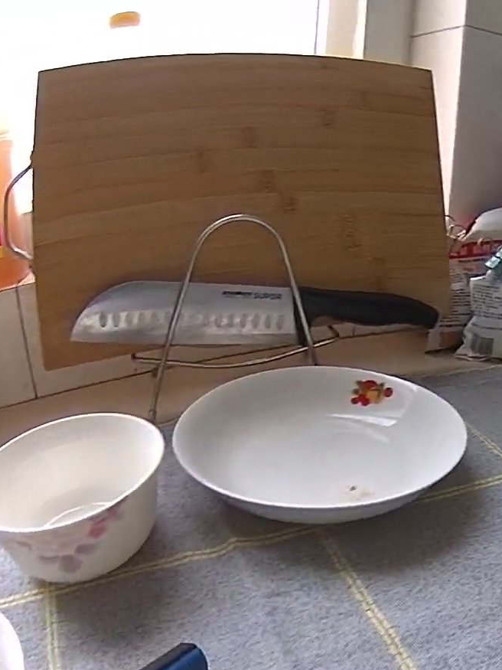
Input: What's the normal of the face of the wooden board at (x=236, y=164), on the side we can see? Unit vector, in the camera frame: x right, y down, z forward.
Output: x=0.23, y=-0.02, z=-0.97
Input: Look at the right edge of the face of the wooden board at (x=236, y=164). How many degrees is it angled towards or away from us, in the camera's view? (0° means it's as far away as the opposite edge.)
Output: 13° away from us
